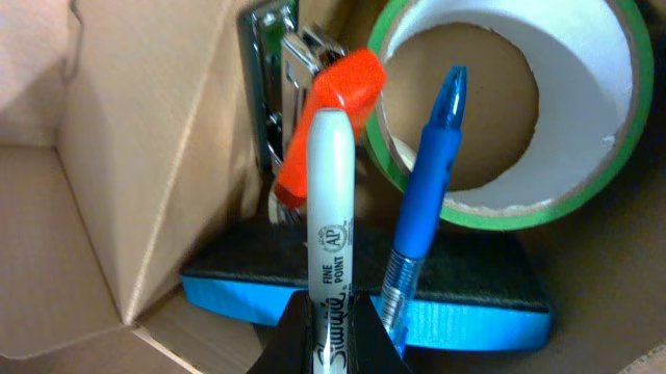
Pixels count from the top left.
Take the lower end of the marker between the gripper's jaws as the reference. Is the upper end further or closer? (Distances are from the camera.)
Closer
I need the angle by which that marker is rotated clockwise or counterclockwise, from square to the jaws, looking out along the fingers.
1° CCW
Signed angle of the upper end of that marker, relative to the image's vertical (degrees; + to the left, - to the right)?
1
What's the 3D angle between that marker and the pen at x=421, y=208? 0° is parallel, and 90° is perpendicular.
10°
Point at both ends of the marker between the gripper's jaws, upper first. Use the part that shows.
x=328, y=109 and x=332, y=373
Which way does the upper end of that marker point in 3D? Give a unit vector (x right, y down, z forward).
[-0.01, -0.94, -0.34]
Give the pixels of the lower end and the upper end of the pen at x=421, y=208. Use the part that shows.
x=382, y=348 and x=459, y=66
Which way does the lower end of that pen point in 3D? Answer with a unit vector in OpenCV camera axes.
[-0.16, 0.93, 0.34]
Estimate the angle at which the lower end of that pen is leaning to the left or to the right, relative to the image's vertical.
15° left
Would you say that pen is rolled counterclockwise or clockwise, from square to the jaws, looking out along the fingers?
CW
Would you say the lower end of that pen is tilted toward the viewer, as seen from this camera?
No
